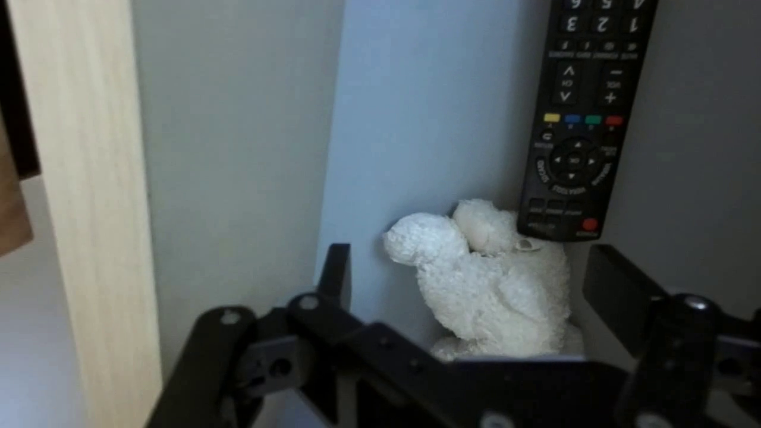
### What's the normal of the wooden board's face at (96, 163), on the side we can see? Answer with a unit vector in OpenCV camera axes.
x=0.03, y=0.49, z=-0.87

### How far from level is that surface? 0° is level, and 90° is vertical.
13 degrees

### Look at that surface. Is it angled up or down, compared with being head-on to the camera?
down

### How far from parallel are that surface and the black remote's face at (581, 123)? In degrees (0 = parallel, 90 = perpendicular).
14 degrees

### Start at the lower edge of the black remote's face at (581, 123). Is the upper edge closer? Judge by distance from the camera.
yes

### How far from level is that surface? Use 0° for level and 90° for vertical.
1 degree

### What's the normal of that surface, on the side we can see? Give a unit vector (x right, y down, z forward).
x=-0.16, y=0.36, z=-0.92

